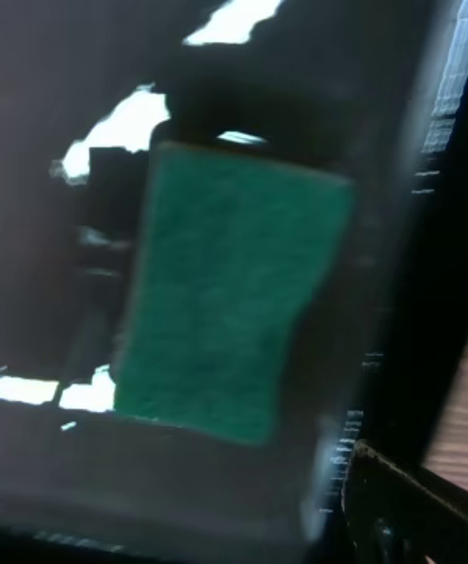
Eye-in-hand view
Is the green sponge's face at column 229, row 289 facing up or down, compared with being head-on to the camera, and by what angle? down by 22°
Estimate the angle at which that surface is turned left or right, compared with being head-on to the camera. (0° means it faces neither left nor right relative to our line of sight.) right by 6°
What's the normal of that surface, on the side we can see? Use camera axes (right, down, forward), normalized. x=0.10, y=0.37, z=-0.92
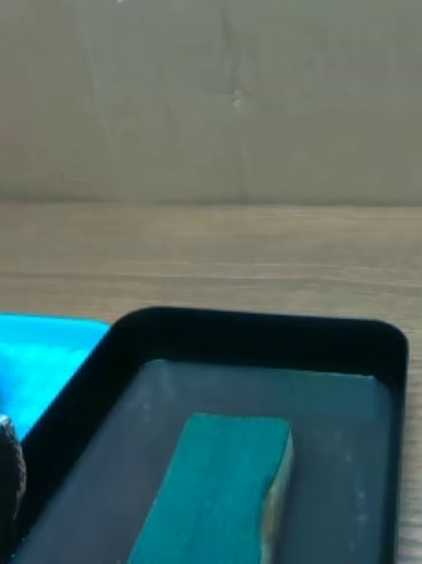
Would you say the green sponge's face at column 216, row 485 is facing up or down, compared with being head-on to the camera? up
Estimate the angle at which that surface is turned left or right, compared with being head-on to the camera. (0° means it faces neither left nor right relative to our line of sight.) left by 10°
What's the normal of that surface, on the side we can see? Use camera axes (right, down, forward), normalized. x=-0.12, y=-0.85, z=-0.51
